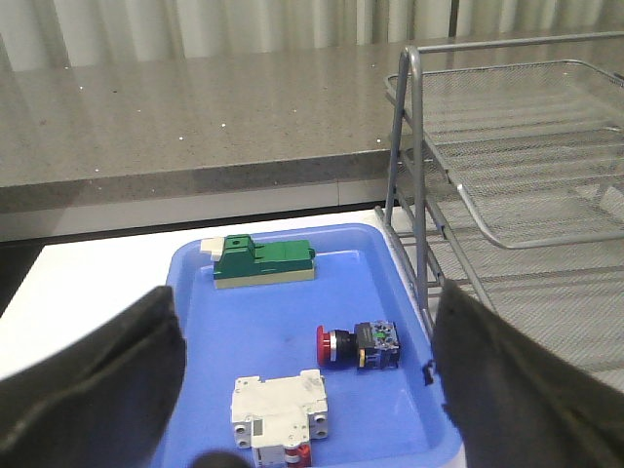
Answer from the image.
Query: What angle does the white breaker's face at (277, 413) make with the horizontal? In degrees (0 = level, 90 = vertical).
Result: 1 degree.
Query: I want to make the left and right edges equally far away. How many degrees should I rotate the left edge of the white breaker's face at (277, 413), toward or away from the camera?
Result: Turn it 7 degrees toward the camera.
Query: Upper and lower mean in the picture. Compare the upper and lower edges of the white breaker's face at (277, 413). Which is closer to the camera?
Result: Lower.
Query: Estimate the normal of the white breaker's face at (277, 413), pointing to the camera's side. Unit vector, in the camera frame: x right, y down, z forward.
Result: [-0.05, -0.81, -0.58]
